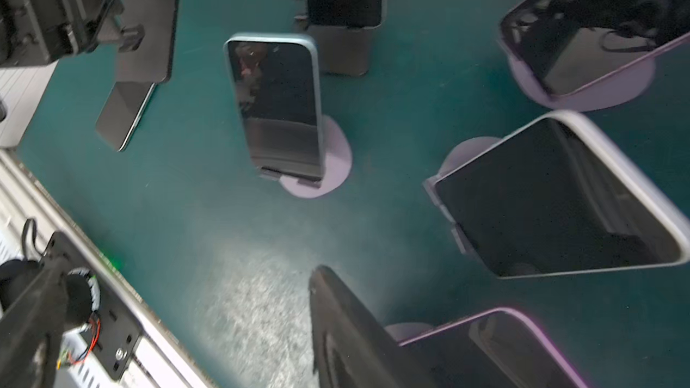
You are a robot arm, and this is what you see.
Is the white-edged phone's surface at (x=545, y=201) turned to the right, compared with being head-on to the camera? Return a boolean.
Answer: false
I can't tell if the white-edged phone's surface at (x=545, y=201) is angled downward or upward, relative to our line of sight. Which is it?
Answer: down
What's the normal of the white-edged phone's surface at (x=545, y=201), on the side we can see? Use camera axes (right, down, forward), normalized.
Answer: [-0.85, 0.42, -0.32]
